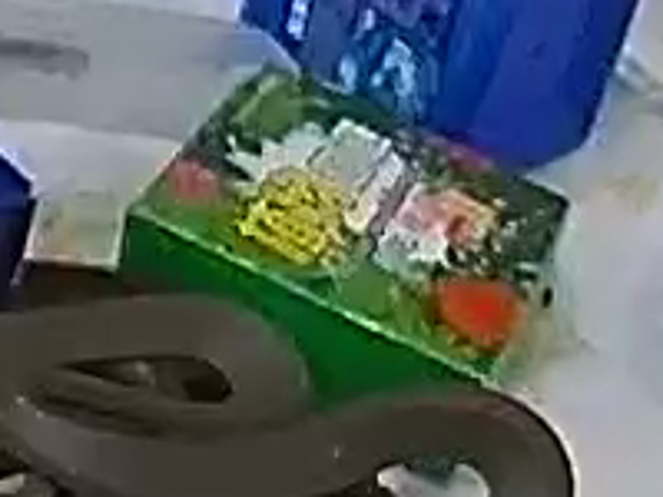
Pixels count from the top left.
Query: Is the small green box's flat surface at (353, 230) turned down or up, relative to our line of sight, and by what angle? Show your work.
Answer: Normal (right, down, forward): (0.28, -0.78, -0.56)
Result: 55 deg up
